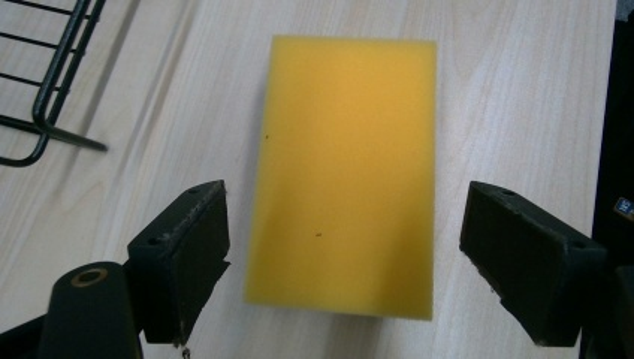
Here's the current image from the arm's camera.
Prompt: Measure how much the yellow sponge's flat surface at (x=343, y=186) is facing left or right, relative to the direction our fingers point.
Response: 2° left

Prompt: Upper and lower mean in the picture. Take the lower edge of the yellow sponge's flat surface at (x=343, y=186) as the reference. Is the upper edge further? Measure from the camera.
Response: yep

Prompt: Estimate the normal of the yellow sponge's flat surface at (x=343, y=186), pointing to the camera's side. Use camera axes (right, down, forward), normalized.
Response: [-0.03, -0.18, -0.98]

